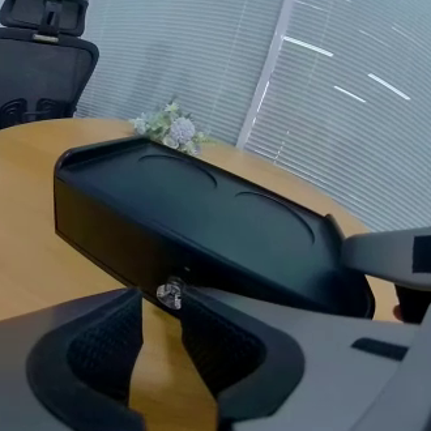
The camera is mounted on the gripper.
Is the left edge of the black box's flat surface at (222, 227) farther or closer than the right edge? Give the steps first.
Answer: Normal (right, down, forward): x=0.36, y=-0.77, z=-0.52
Result: Closer.
